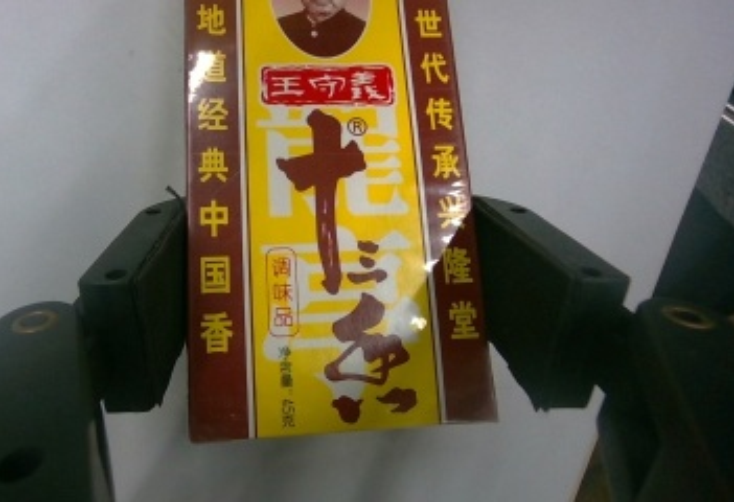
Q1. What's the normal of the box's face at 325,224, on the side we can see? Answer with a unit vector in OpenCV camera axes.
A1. x=0.24, y=-0.19, z=-0.95

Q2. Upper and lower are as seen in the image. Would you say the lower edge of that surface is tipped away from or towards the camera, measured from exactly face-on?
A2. towards the camera

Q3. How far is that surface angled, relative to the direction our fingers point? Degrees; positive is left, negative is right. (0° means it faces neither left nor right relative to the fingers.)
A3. -7

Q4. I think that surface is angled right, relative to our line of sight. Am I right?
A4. yep

